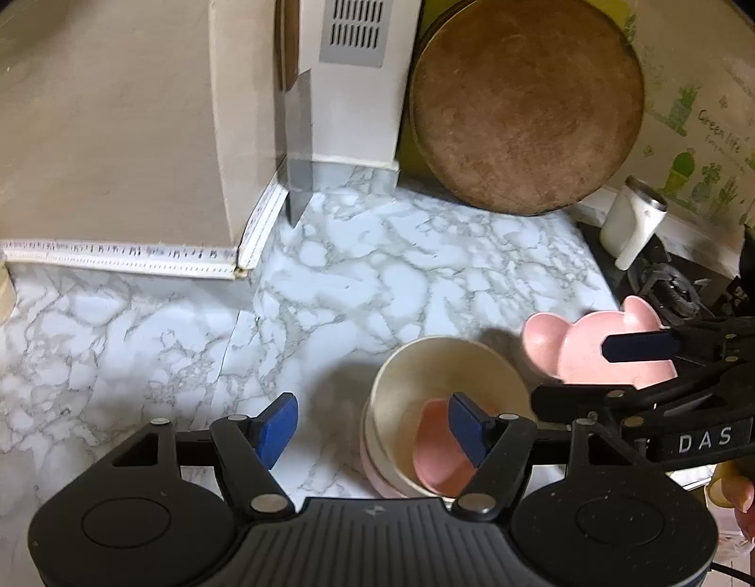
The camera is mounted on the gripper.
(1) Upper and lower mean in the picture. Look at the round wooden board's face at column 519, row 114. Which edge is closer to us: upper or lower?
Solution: upper
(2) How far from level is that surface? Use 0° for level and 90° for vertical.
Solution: 87°
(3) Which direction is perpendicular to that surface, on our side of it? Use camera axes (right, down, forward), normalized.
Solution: [0.06, 0.77, -0.64]
